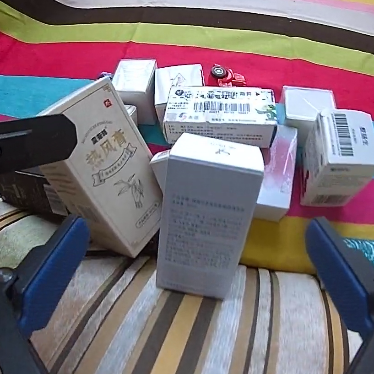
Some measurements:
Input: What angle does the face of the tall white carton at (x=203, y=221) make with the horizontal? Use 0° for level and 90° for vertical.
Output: 47°.
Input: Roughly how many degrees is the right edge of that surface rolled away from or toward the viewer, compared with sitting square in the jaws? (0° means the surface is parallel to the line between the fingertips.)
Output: Toward the viewer by 10°.
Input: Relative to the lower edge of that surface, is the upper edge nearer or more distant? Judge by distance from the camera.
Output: Nearer.
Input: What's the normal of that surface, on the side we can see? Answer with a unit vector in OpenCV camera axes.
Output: x=-0.20, y=0.41, z=-0.89
